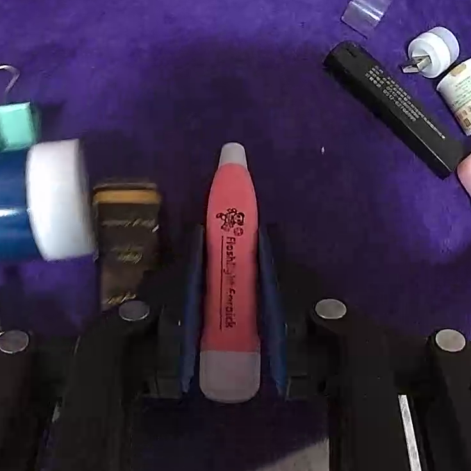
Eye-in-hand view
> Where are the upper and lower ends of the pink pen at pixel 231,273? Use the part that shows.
232,143 and 229,402
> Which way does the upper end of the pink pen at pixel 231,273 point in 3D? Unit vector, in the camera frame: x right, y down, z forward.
x=0.01, y=-0.96, z=0.26
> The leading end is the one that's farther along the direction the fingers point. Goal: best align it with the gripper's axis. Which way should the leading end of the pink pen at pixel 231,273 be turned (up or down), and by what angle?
Turn it 45 degrees down
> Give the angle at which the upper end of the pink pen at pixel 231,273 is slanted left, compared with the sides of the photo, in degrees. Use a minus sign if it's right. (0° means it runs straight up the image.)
-1
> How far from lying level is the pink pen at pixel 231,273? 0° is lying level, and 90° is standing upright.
1 degree
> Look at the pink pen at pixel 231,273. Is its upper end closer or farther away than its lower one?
Farther away
